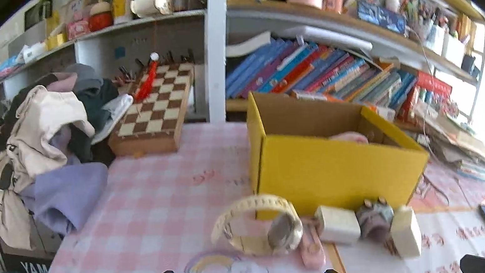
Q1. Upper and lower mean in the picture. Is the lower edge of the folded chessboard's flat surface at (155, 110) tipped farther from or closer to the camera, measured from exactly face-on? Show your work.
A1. Normal (right, down, forward): [0.04, -0.66, -0.75]
Result: Closer.

